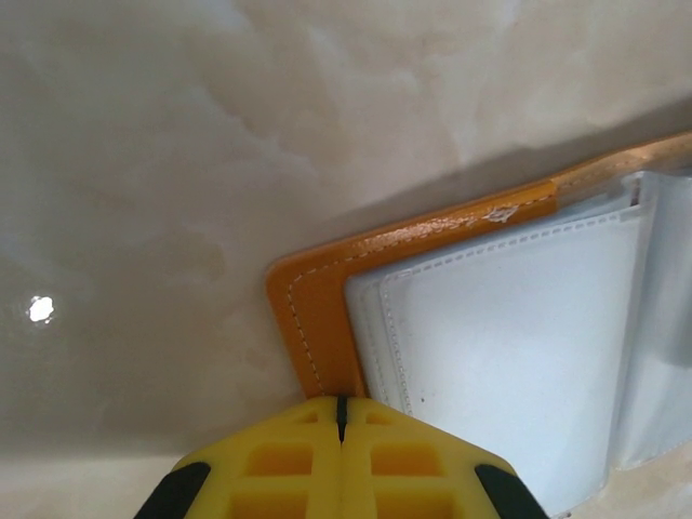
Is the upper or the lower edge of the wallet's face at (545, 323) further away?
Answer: lower
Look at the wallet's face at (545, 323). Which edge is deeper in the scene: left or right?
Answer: right
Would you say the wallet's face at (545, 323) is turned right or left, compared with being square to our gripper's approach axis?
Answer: right
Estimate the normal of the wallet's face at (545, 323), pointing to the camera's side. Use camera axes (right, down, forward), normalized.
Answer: (0.33, 0.37, -0.87)
